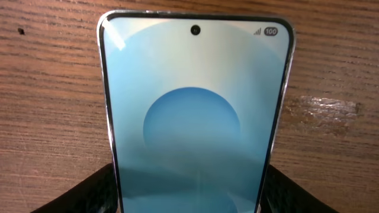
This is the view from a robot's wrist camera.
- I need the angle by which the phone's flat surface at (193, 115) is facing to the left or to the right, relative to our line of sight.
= 3 degrees right
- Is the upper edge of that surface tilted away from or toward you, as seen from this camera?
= Toward
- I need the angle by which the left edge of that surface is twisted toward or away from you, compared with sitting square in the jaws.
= 1 degree toward
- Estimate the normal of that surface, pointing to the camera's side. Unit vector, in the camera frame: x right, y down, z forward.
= (0.02, 0.33, -0.94)
